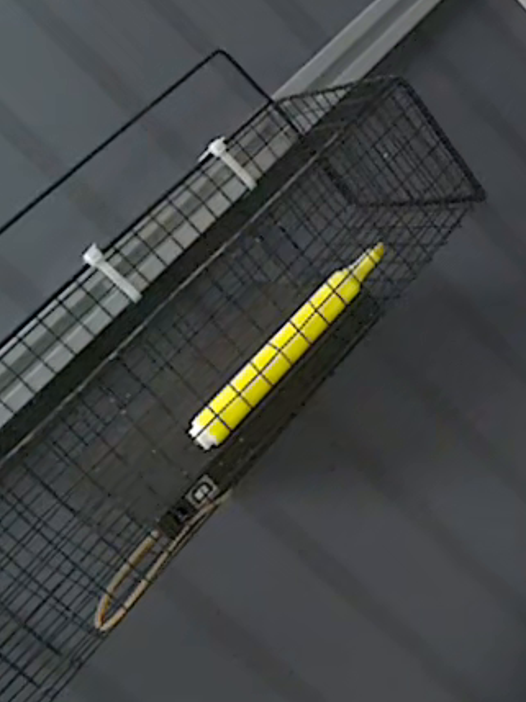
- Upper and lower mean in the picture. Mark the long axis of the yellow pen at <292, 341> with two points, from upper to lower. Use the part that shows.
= <380, 246> and <197, 444>
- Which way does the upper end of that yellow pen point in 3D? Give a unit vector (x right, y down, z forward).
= x=0.66, y=-0.70, z=0.26
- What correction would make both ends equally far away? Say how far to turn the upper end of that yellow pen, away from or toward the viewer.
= Turn it toward the viewer by 17°.
